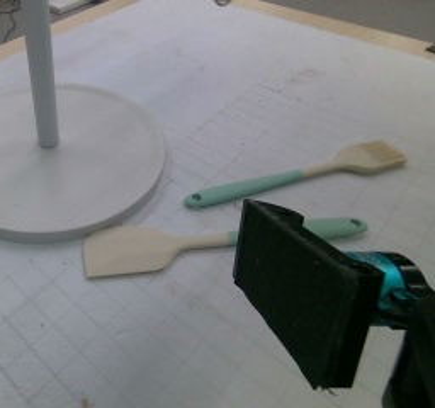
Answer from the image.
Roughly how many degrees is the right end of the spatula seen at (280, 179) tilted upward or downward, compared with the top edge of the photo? upward by 14 degrees
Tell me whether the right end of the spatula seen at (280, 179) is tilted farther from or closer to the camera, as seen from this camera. farther from the camera
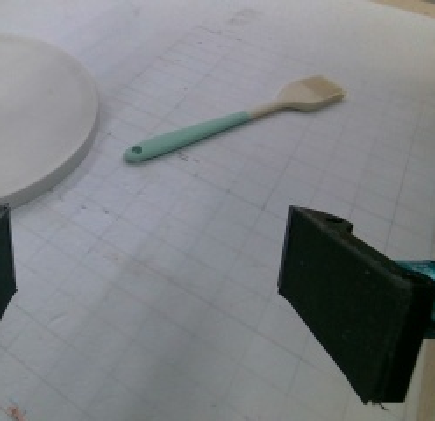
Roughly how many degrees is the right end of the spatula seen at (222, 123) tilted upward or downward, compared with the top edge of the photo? upward by 20 degrees
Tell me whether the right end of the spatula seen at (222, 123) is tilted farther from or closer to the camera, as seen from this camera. farther from the camera
